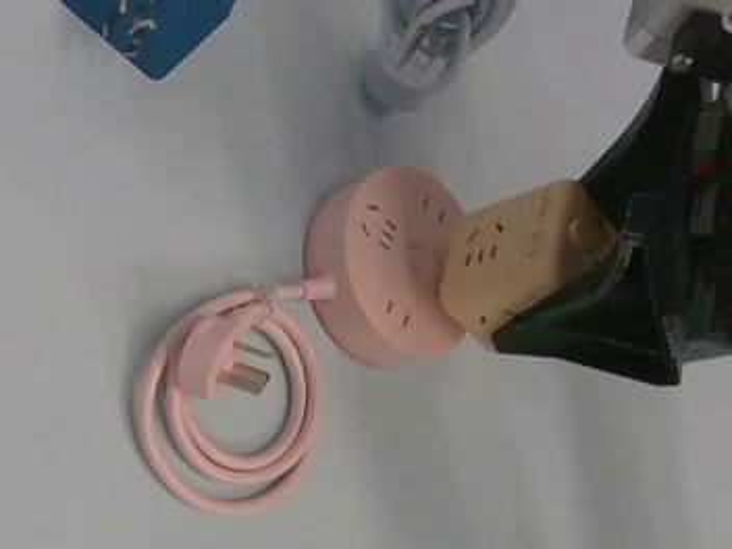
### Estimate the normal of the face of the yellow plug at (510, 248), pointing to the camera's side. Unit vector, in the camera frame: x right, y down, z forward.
x=-0.64, y=-0.47, z=-0.60

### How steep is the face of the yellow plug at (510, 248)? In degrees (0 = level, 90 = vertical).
87 degrees

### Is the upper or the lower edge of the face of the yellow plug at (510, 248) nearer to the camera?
The lower edge

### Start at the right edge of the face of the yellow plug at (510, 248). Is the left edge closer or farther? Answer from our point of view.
Farther

